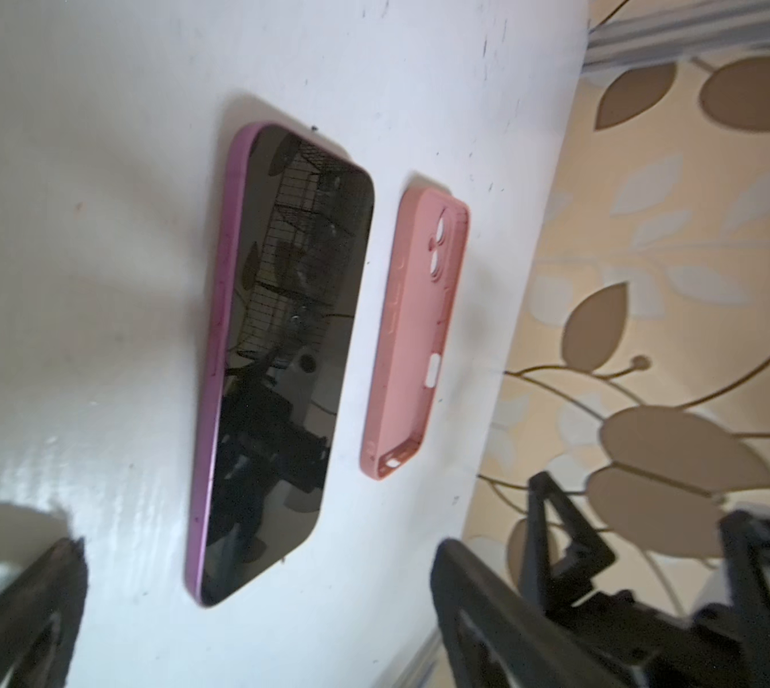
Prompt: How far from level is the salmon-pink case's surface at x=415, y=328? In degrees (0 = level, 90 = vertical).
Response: 0°

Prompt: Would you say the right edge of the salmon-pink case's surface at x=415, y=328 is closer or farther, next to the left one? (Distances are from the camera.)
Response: Farther

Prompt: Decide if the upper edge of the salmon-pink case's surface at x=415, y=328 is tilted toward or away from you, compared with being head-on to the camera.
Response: Toward

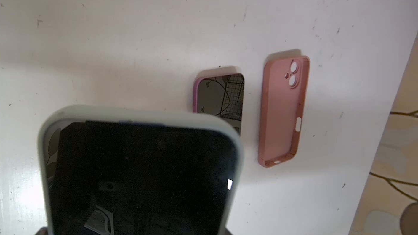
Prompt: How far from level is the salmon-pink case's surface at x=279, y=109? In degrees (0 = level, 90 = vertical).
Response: 0°

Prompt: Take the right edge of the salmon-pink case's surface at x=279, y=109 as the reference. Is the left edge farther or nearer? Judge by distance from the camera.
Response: Nearer

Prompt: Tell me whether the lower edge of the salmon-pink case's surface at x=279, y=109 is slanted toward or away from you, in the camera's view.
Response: Away

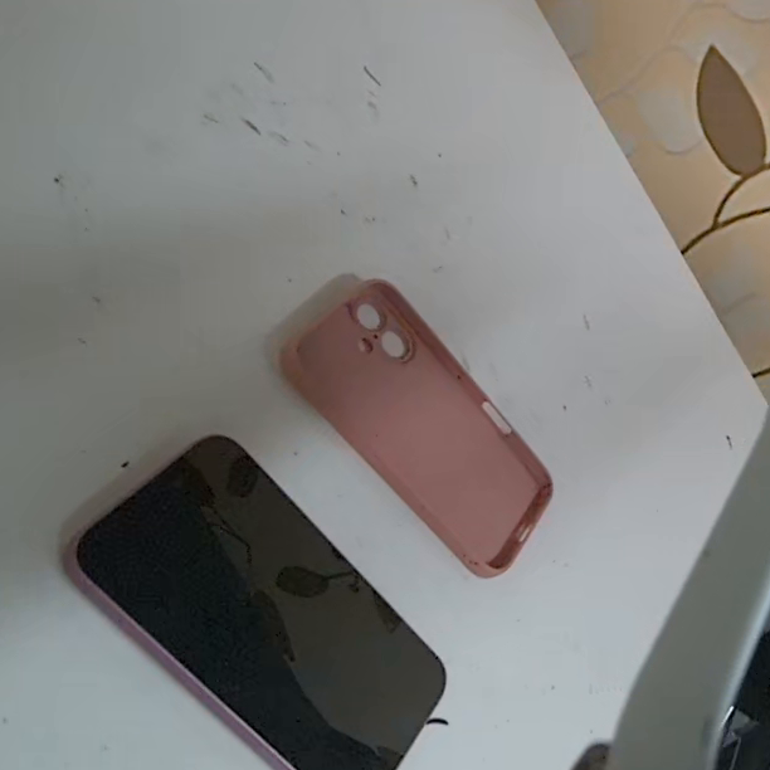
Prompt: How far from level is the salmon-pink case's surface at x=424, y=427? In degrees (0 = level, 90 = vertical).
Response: 0°

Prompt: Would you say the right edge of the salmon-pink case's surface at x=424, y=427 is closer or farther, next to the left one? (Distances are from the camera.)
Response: Farther

